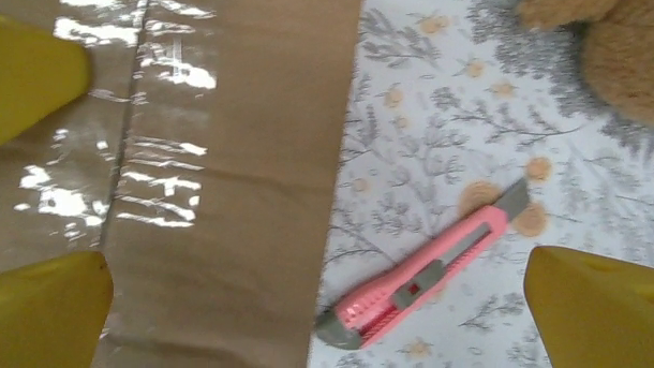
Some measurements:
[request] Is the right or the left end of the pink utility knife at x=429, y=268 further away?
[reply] Right.
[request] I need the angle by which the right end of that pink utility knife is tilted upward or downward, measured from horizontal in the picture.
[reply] Up by 37°.
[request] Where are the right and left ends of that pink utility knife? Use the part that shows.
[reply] x=534, y=187 and x=323, y=348
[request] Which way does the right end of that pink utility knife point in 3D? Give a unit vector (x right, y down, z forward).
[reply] x=0.83, y=-0.54, z=0.14
